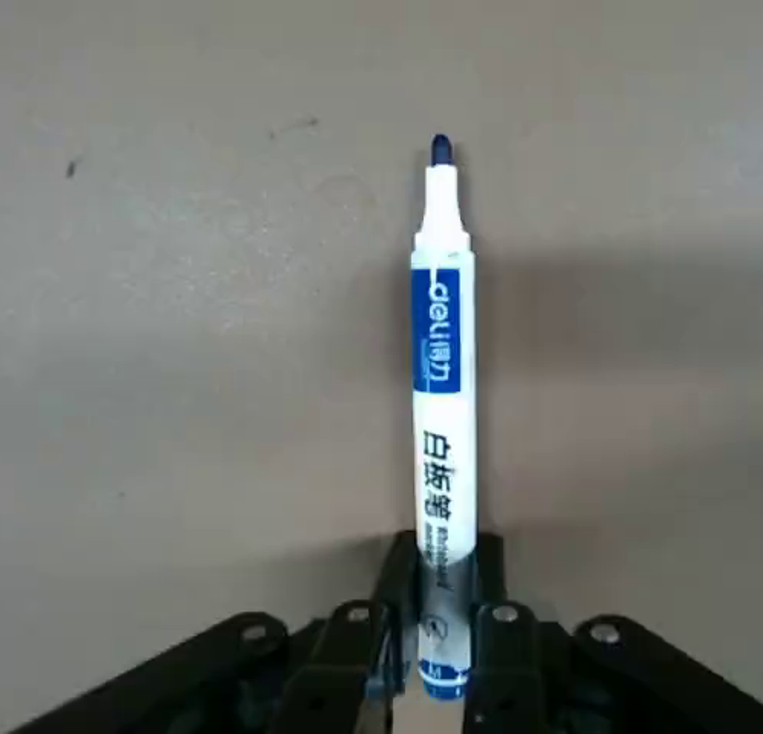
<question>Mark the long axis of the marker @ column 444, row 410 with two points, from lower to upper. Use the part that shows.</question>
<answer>column 449, row 699 and column 439, row 135</answer>
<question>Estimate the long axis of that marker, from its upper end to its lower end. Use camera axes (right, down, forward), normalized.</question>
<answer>(0.03, 0.99, 0.11)</answer>
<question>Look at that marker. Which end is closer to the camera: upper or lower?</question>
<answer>the upper end</answer>
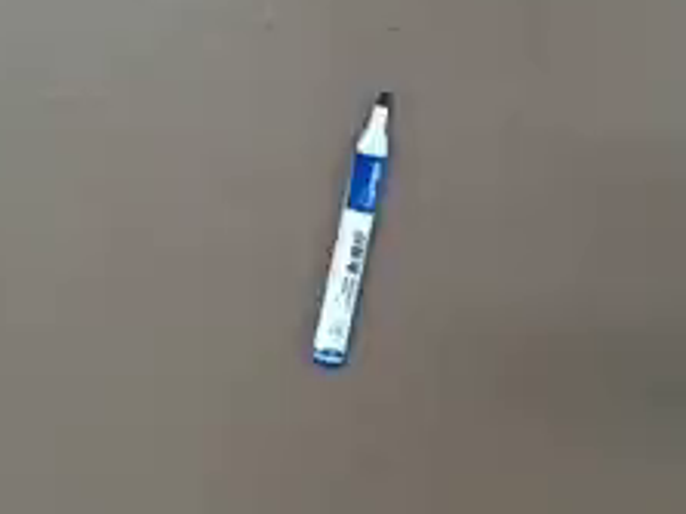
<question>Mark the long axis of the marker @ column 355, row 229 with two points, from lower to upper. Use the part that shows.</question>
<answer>column 325, row 366 and column 384, row 92</answer>
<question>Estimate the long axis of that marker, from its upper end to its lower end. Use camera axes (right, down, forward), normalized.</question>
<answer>(-0.21, 0.97, 0.15)</answer>
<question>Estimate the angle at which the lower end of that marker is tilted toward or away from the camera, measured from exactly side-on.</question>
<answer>away from the camera by 7°</answer>
